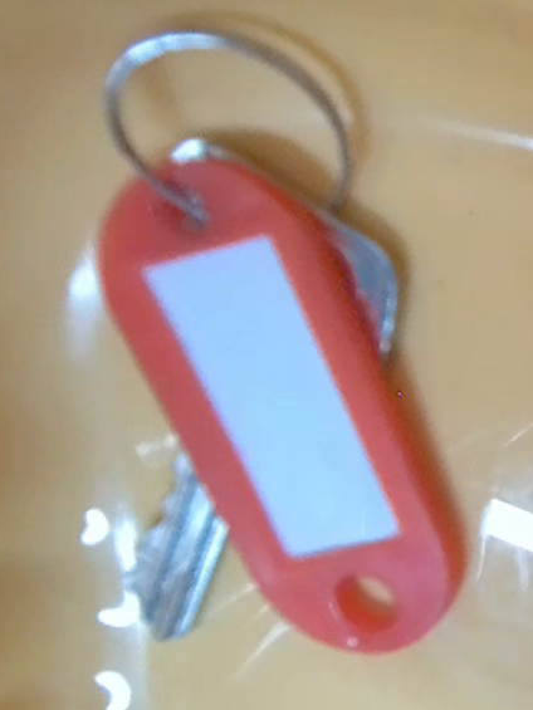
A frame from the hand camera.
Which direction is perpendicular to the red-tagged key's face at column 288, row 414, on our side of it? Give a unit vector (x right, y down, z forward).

[-0.51, 0.29, -0.81]

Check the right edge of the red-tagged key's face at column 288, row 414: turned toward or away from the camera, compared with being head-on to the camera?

Toward the camera.

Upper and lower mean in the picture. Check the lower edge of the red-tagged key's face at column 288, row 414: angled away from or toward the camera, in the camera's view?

Away from the camera.

